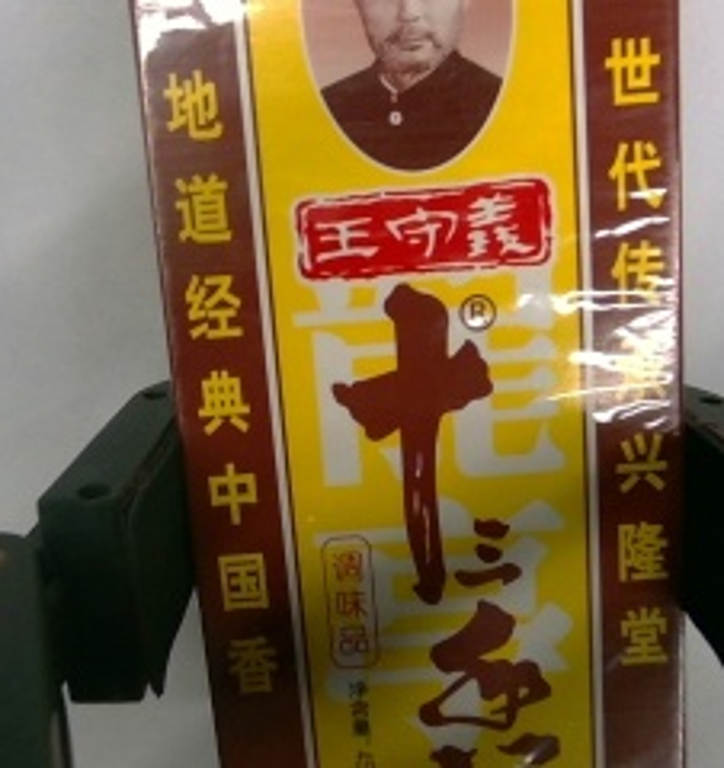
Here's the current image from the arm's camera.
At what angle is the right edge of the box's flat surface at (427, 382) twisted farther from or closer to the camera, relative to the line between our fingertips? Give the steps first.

Normal (right, down, forward): [-0.02, 0.18, -0.98]
Line between the fingertips: [1.00, 0.00, 0.00]
Result: closer by 2 degrees

